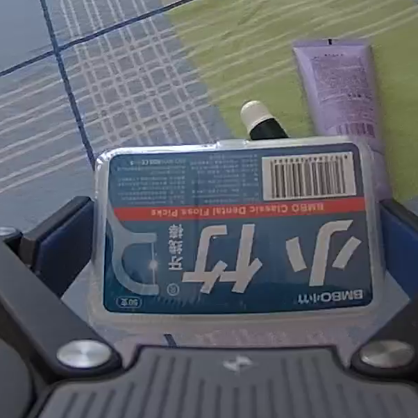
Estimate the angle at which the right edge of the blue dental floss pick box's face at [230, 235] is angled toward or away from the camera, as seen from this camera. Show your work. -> Normal (right, down, forward): [-0.12, -0.22, -0.97]
Result: 5 degrees toward
